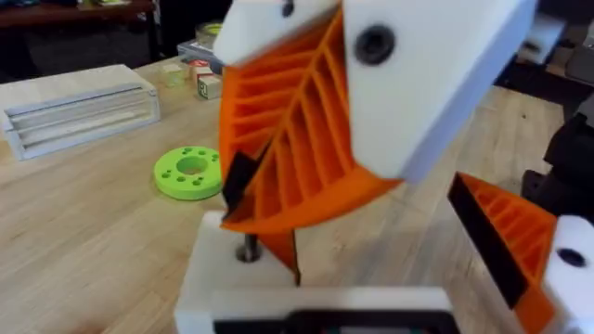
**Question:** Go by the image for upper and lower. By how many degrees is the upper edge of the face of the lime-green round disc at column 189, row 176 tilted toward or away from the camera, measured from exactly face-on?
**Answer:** away by 51 deg

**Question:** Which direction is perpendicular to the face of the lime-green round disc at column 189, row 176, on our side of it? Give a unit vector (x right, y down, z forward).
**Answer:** (0.11, -0.79, -0.60)

